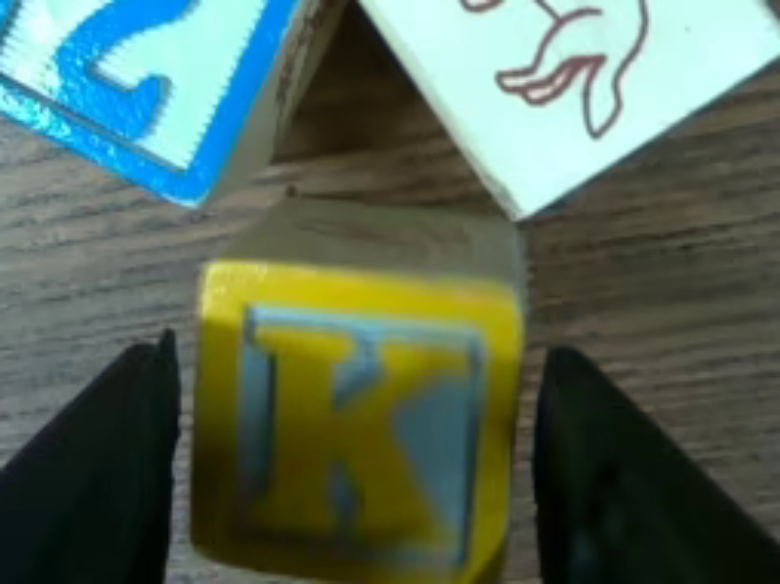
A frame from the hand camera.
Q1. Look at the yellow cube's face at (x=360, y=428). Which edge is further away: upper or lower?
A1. Lower

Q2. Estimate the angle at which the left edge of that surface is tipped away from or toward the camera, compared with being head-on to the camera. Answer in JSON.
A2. {"direction": "away", "degrees": 9}

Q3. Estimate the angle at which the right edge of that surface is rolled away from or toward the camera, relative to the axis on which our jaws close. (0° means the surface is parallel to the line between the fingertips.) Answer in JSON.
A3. {"direction": "toward", "degrees": 9}

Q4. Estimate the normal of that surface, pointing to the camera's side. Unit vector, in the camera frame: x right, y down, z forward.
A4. [-0.12, 0.24, -0.96]

